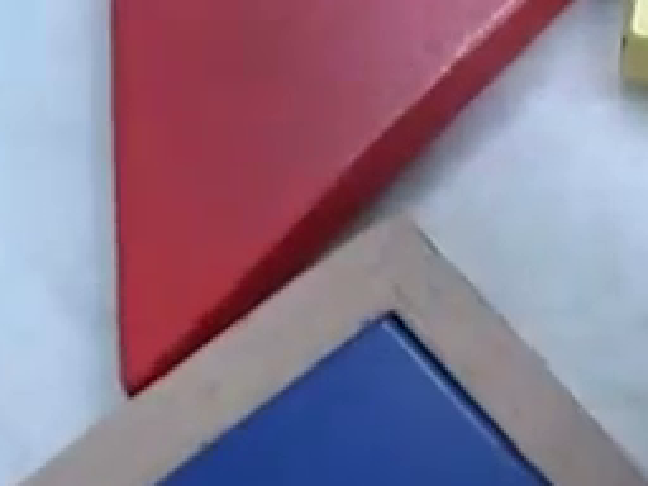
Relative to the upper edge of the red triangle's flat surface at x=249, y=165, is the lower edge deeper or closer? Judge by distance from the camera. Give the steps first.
Normal (right, down, forward): x=-0.20, y=-0.48, z=-0.85
Result: closer
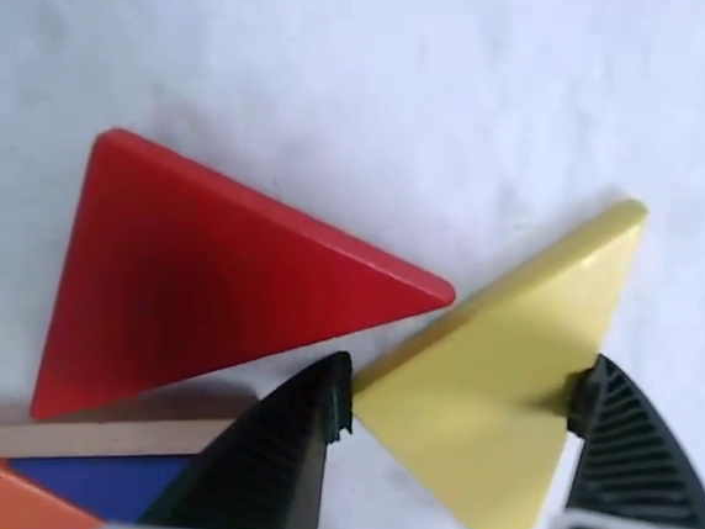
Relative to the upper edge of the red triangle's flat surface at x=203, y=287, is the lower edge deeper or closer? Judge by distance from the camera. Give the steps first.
Normal (right, down, forward): x=-0.13, y=0.41, z=-0.90
Result: deeper
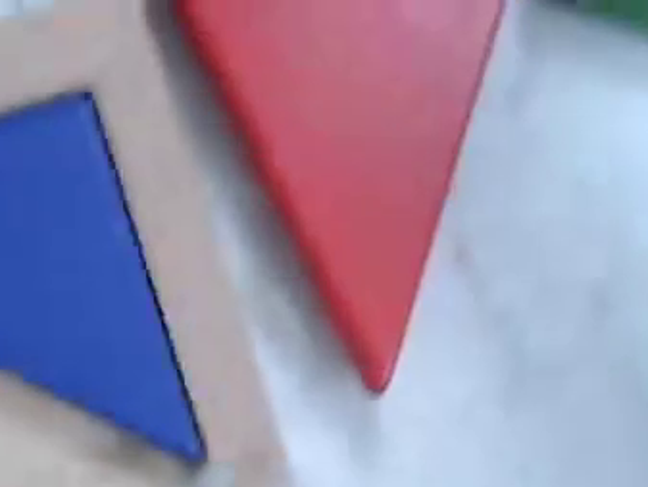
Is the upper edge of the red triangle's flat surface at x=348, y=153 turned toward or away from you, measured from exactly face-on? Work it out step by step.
Normal (right, down, forward): x=0.20, y=-0.15, z=-0.97
Result: away
